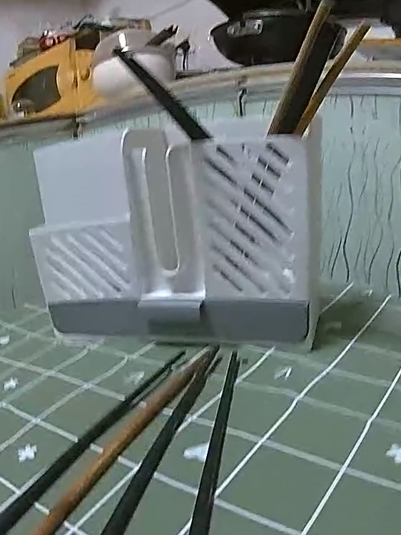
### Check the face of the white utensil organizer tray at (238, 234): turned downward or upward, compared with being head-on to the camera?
downward

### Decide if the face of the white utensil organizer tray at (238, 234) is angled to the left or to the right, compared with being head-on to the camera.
to the left

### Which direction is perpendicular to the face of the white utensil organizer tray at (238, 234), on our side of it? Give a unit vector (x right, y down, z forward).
[-0.33, 0.28, -0.90]

